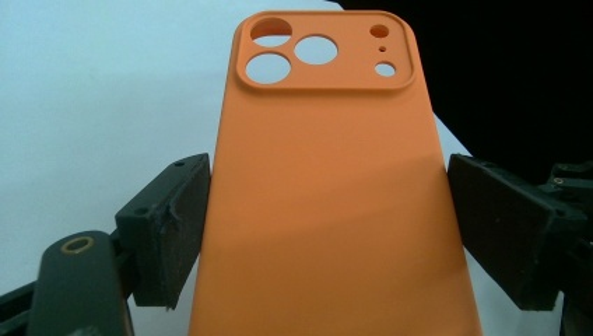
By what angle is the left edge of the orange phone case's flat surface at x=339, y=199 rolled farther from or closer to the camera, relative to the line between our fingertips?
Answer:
farther from the camera by 1 degree
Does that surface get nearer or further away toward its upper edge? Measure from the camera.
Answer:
further away
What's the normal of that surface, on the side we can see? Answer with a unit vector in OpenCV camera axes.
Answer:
[-0.02, -0.43, -0.90]
